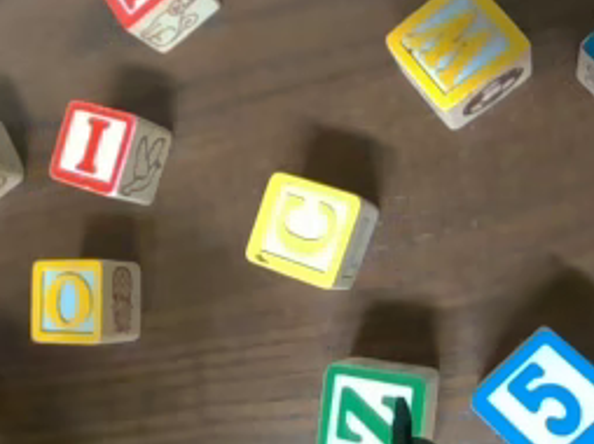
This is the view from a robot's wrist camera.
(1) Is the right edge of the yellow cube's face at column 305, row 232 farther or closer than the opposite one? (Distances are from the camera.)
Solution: Closer.
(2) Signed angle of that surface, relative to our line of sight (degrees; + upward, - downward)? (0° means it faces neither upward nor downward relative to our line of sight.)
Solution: 4
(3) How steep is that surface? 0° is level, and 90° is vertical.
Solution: 2 degrees.
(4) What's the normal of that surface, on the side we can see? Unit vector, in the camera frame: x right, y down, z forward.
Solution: x=-0.28, y=-0.07, z=-0.96
